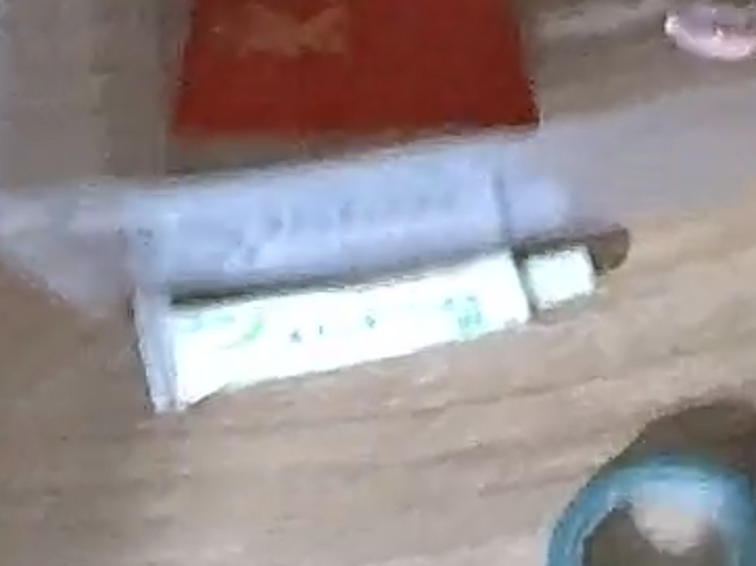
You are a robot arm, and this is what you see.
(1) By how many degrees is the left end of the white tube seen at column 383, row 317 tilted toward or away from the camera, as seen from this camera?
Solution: 4° away
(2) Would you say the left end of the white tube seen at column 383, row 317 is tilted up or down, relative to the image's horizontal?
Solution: down
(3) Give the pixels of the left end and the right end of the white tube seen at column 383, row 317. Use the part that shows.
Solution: column 138, row 357 and column 624, row 256
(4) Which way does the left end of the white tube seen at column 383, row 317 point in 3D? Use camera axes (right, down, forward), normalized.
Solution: [-0.97, 0.24, 0.07]
